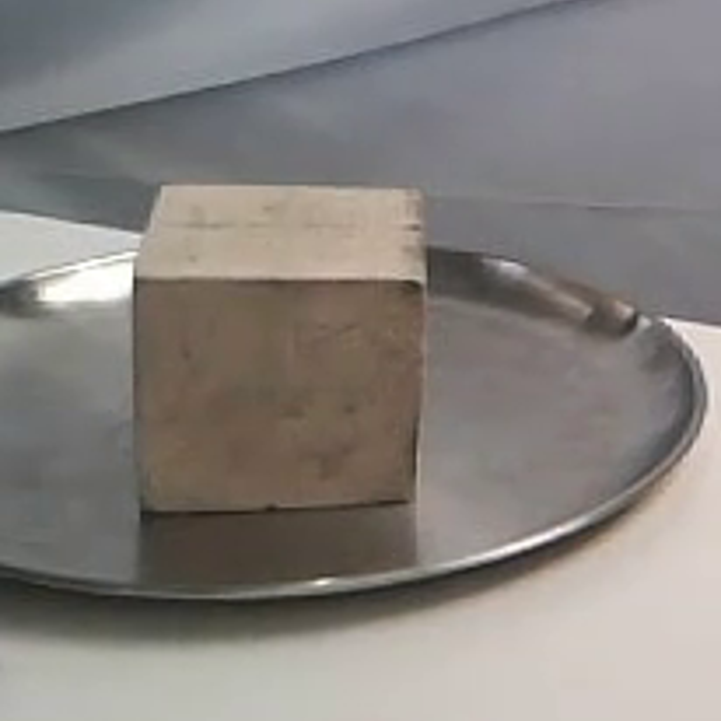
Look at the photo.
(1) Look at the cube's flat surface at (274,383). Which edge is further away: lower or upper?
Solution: Lower
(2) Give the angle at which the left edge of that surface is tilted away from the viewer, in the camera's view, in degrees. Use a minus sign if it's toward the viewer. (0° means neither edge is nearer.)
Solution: 3
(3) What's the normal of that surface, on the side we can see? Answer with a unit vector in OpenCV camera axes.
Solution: [-0.01, 0.43, -0.90]
